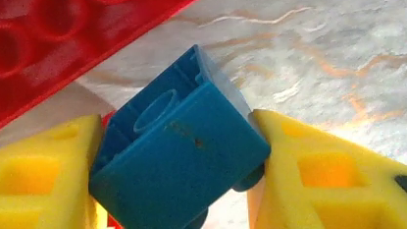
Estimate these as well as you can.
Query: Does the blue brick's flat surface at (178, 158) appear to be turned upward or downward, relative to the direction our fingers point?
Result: up
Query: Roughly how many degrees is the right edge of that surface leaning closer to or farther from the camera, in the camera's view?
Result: farther by 5 degrees
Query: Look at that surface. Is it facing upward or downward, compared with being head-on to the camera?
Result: down
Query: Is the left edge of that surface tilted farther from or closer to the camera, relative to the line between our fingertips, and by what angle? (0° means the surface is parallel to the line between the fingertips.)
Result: closer by 4 degrees
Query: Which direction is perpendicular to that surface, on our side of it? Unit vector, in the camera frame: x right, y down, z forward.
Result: (0.14, 0.36, -0.92)
